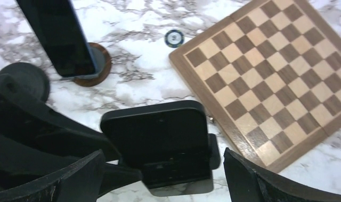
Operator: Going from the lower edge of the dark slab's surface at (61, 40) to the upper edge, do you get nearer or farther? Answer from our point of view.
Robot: nearer
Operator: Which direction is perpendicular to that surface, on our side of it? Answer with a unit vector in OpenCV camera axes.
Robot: [0.06, 0.65, -0.75]
